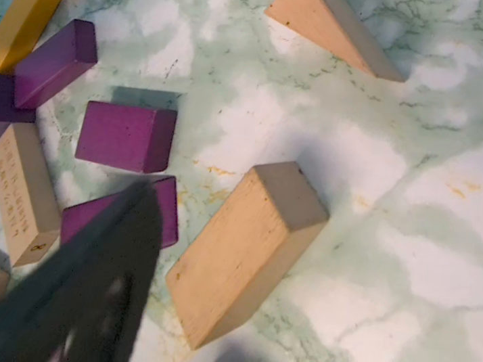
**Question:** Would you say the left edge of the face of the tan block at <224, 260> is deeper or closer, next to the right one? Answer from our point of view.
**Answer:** Deeper

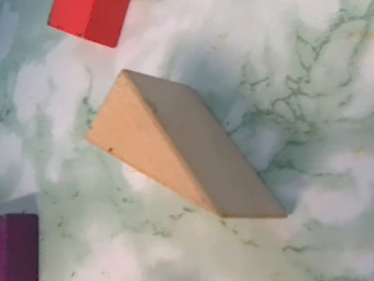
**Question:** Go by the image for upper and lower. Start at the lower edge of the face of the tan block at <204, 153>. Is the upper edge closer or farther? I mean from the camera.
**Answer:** Farther

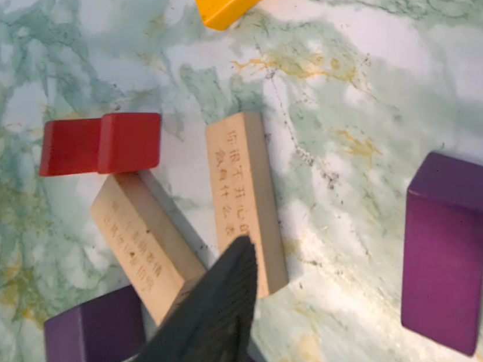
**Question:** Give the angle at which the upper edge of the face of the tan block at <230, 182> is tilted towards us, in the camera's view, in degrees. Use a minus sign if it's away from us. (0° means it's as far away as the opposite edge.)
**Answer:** 6

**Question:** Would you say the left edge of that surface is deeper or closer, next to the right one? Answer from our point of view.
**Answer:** Deeper

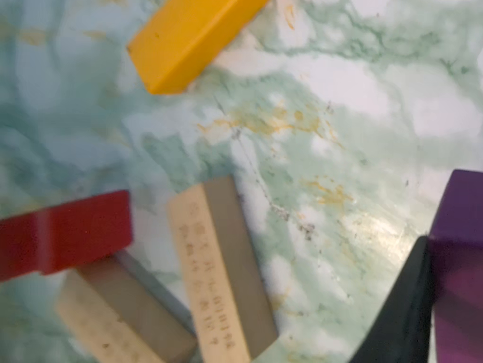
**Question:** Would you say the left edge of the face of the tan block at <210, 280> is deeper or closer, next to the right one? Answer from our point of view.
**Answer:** Deeper

